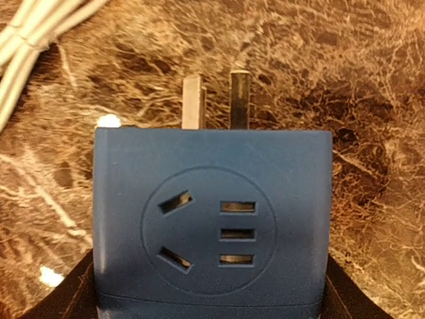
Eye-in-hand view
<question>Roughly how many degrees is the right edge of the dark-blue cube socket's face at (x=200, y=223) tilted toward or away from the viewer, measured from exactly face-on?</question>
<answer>4 degrees toward the viewer</answer>
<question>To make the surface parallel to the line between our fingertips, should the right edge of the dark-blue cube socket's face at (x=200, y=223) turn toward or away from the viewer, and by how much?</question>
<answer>Turn it 2 degrees away from the viewer</answer>
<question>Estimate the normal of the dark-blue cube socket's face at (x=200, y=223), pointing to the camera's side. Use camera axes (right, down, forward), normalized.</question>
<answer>[-0.03, 0.06, -1.00]</answer>
